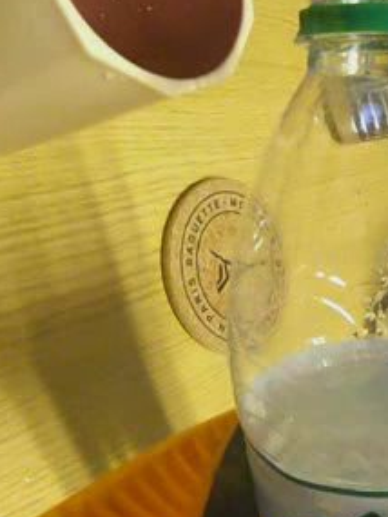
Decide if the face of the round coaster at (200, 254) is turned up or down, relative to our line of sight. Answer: up
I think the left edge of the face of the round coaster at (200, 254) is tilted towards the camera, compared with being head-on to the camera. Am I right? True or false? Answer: true
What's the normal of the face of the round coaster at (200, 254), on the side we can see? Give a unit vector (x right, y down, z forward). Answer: (0.69, -0.18, -0.70)
